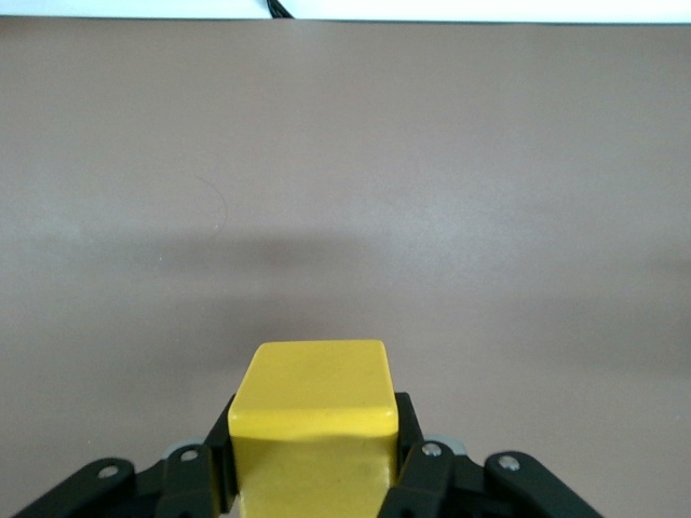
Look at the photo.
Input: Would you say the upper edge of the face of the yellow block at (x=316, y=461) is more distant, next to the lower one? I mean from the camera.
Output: no
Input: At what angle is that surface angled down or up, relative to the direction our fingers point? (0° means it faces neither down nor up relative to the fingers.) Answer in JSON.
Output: {"direction": "down", "degrees": 6}
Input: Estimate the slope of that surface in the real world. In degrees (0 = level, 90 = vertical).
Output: 10 deg
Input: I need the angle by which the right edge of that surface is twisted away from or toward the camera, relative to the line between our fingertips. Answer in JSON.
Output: {"direction": "toward", "degrees": 1}
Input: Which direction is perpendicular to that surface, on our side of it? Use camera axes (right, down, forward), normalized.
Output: x=-0.01, y=0.21, z=-0.98
